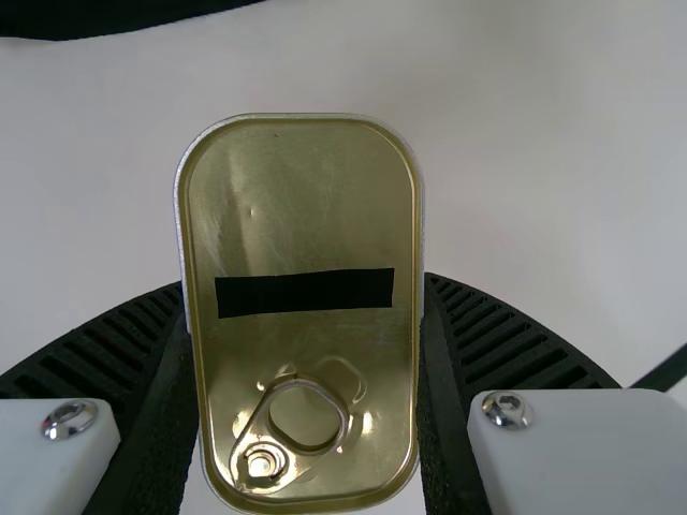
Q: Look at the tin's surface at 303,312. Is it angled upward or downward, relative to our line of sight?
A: Down.
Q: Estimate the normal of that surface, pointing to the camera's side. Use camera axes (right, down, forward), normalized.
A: x=0.12, y=0.11, z=-0.99
